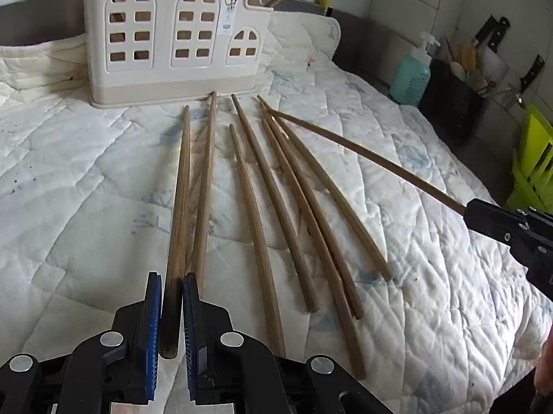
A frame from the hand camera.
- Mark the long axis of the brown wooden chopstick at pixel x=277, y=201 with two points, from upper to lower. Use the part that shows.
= x=231, y=95 and x=313, y=311
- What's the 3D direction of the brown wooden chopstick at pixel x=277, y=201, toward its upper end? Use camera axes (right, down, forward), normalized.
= [-0.28, -0.75, 0.59]
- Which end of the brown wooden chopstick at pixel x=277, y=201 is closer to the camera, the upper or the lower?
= Lower.
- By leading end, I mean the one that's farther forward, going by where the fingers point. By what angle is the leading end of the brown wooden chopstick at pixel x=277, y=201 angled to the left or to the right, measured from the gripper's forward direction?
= 4 deg left.
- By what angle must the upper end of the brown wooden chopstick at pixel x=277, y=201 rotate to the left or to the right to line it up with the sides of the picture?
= Turn it 21 deg right.
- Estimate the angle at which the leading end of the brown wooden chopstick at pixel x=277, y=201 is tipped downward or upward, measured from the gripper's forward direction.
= 34 deg up.
